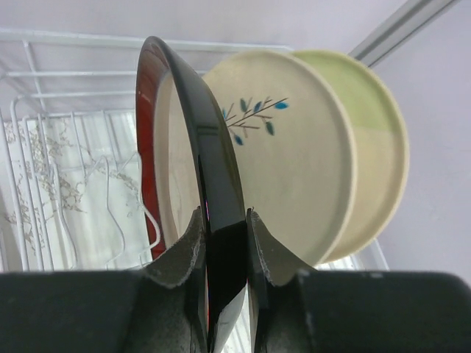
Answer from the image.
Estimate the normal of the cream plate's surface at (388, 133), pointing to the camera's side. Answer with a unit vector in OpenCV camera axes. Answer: x=-0.59, y=0.15, z=-0.79
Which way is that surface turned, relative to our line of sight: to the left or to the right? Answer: left
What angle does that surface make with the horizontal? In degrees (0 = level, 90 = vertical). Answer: 69 deg
